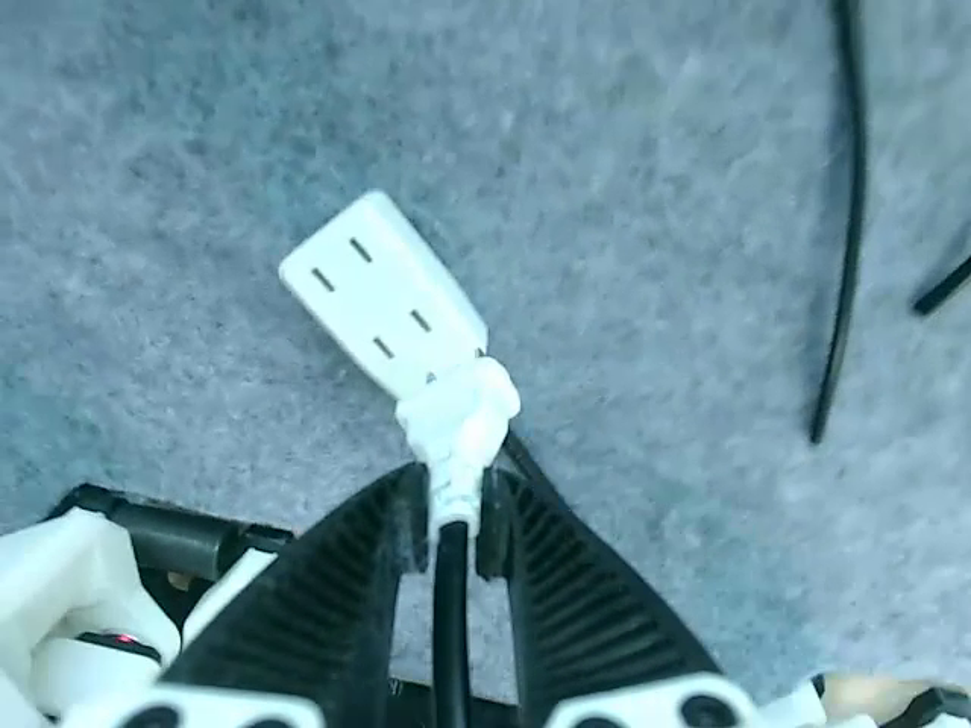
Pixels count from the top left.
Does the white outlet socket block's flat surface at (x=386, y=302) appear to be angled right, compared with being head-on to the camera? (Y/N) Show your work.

Normal (right, down, forward): (-0.09, 0.36, -0.93)
Result: N

